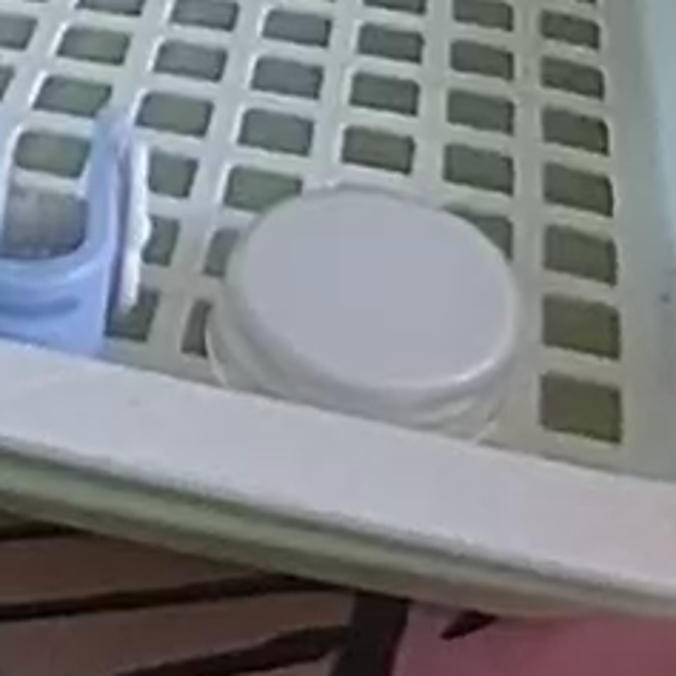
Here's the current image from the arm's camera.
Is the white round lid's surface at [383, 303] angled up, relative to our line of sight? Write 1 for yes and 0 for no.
1

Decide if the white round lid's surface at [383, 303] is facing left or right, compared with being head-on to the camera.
right

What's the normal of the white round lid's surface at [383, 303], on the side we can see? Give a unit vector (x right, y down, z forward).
x=0.17, y=-0.73, z=-0.66

